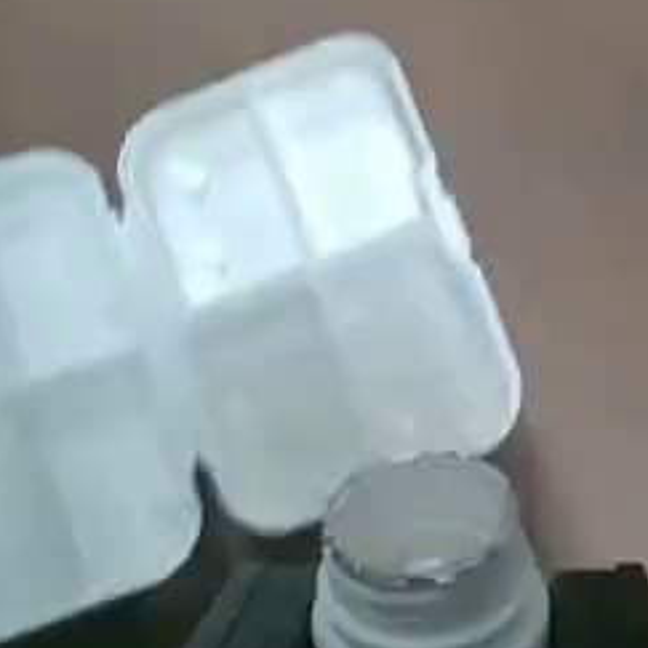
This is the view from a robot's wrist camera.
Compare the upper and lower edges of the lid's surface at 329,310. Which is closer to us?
lower
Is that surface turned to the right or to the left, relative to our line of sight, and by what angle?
16° left
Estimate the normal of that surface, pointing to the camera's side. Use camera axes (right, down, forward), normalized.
(-0.28, -0.20, -0.94)
